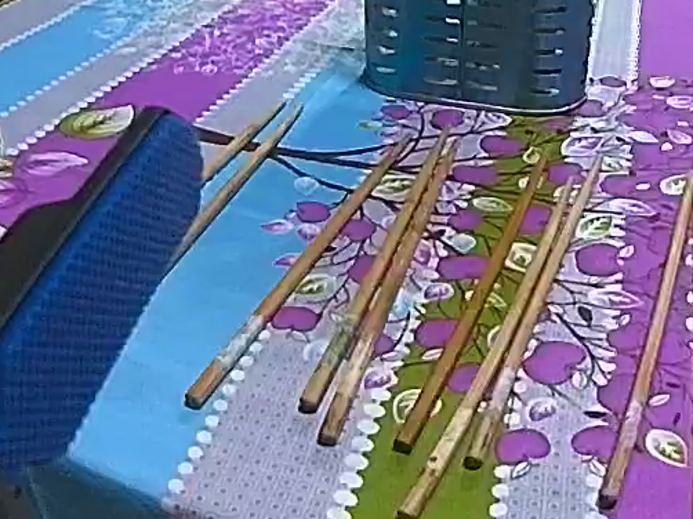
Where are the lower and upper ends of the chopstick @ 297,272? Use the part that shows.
187,407 and 407,134
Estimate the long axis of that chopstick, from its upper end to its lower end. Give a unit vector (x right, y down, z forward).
[-0.40, 0.56, -0.73]
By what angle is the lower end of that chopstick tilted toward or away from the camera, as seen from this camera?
47° toward
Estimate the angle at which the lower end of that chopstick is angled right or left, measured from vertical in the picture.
39° left
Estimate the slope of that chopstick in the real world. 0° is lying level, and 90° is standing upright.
1°
